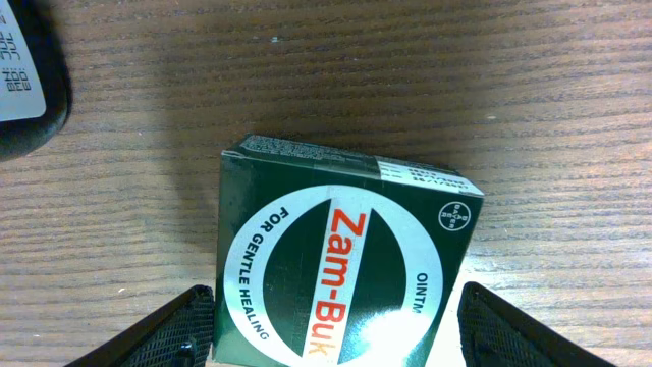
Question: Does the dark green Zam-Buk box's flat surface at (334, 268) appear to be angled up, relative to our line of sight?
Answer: no

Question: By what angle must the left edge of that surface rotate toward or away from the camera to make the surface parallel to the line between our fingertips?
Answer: 0 degrees

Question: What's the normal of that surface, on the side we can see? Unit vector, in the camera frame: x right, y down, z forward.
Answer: (-0.01, 0.26, -0.97)

